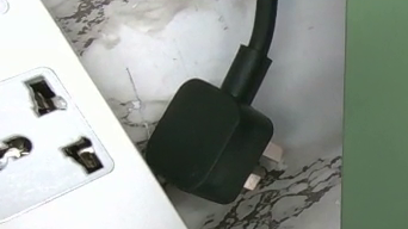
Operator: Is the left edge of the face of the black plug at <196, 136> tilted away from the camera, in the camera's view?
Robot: Yes.
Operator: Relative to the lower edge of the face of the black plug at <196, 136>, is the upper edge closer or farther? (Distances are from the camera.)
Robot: Farther.
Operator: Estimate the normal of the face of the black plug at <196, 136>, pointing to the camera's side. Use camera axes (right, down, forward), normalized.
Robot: [-0.46, -0.30, -0.83]
